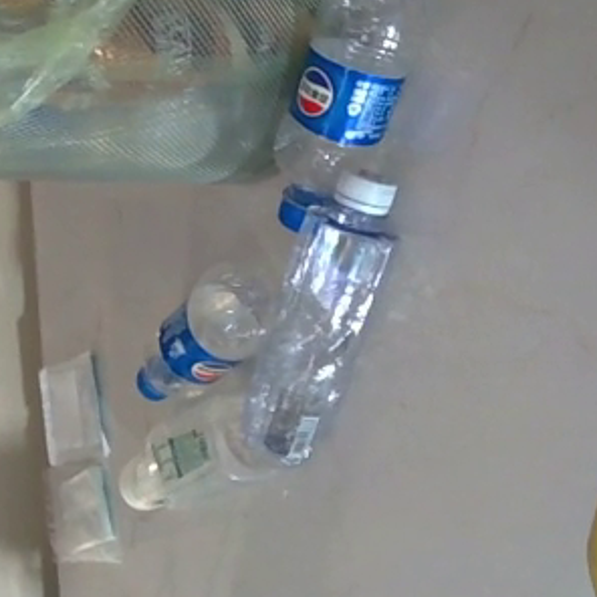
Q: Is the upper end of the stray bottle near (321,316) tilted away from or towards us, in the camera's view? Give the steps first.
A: Ends: upper (374,177); lower (266,458)
Axis, lower to upper (right, down, forward): x=0.34, y=-0.89, z=-0.30
Result: Towards us
